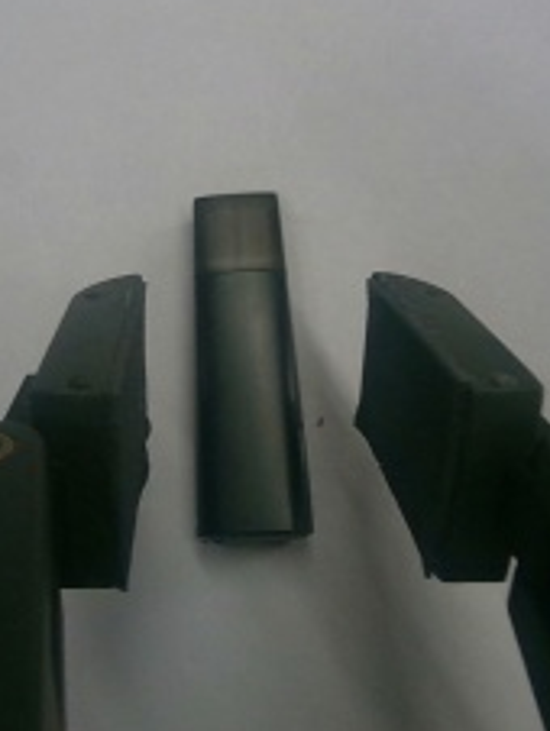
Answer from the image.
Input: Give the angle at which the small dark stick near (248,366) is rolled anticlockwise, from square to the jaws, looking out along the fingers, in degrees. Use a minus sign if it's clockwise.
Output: 3
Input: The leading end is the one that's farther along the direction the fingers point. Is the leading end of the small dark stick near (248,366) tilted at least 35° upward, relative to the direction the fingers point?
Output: Yes.
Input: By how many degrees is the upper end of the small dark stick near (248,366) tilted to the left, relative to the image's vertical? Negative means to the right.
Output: 3
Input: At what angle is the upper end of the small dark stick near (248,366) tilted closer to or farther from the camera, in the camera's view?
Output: Farther from the camera by 17°.
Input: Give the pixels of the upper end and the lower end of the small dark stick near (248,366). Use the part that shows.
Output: (238,193) and (257,540)
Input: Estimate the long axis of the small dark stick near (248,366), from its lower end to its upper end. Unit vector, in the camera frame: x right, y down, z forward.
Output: (-0.06, -0.96, 0.27)
